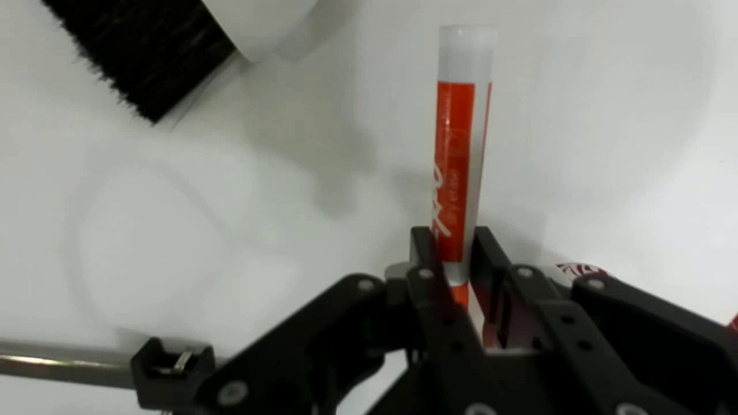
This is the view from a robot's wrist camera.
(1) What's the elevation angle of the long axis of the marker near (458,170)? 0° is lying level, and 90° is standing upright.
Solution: 1°
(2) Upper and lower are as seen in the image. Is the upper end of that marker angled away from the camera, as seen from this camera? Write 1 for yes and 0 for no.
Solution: 0
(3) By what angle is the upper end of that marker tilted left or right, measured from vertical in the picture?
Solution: 3° right
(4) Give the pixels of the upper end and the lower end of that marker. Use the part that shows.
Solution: (465,25) and (451,306)
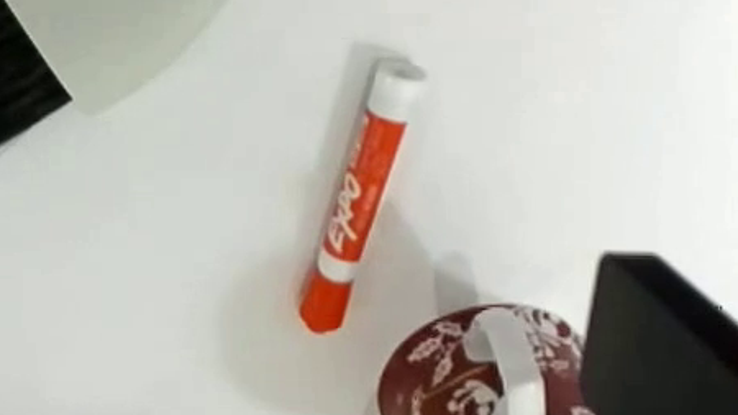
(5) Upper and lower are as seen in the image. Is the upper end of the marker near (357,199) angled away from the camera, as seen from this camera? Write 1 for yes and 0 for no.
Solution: 0
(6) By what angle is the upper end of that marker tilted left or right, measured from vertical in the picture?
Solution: 19° right
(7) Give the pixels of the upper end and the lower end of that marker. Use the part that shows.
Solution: (404,64) and (312,331)
